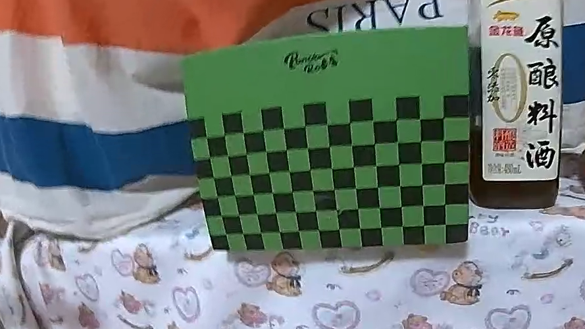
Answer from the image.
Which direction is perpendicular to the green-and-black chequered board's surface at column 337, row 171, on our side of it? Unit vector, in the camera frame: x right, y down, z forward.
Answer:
x=-0.26, y=0.27, z=-0.93
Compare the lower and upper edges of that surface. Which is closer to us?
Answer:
The upper edge
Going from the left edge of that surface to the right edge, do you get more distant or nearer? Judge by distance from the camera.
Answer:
Nearer
